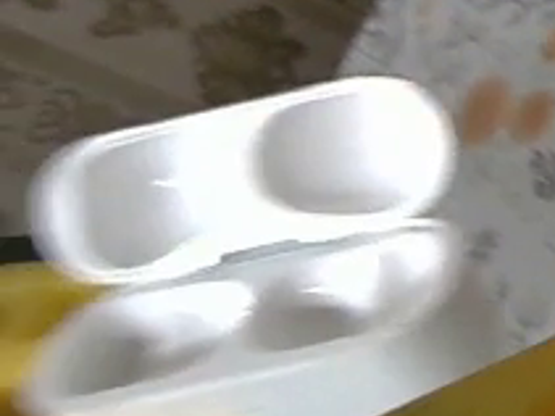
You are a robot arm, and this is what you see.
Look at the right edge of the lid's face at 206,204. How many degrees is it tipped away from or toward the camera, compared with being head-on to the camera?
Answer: toward the camera by 34°
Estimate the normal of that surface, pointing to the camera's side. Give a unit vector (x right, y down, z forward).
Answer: (-0.50, 0.18, -0.85)
